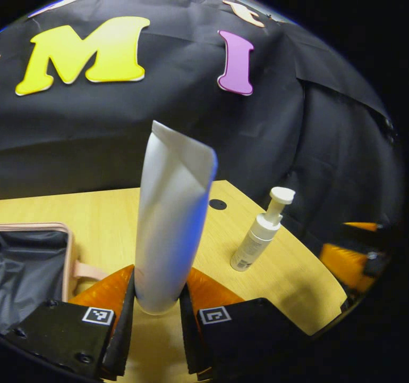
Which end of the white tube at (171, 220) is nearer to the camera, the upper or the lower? Upper.
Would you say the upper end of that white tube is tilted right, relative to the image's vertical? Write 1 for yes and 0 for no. 1
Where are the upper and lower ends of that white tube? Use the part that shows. (188, 124) and (149, 314)
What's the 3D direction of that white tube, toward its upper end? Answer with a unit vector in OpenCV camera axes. [0.20, -0.95, -0.22]
